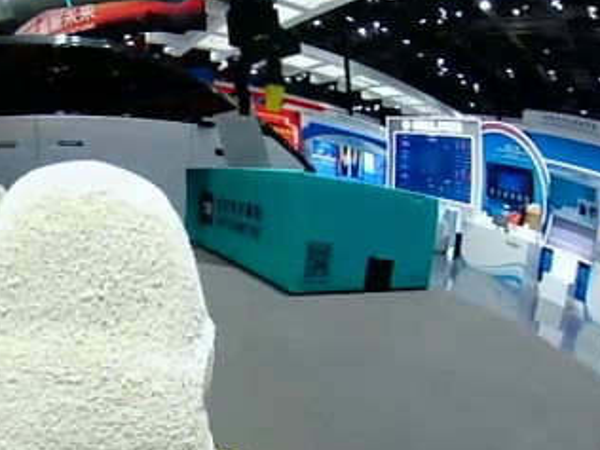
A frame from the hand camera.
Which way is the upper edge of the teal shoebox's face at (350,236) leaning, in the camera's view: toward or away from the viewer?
toward the viewer
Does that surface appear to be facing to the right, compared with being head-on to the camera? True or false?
true
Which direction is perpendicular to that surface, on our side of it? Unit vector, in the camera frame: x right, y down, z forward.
x=0.59, y=0.16, z=-0.79
